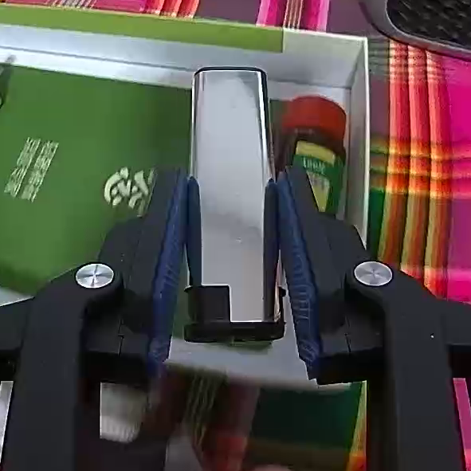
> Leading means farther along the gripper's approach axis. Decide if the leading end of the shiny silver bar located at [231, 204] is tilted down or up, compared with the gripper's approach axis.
up
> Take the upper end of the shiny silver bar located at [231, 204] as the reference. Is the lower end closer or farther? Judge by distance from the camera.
closer
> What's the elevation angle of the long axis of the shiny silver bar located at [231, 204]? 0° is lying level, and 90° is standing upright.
8°
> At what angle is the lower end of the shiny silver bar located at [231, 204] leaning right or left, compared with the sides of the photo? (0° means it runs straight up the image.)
1° right
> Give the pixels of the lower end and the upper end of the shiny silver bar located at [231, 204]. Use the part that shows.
[234, 340] and [229, 67]
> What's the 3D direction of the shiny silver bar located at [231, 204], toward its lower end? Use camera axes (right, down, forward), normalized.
[0.02, 0.97, -0.26]
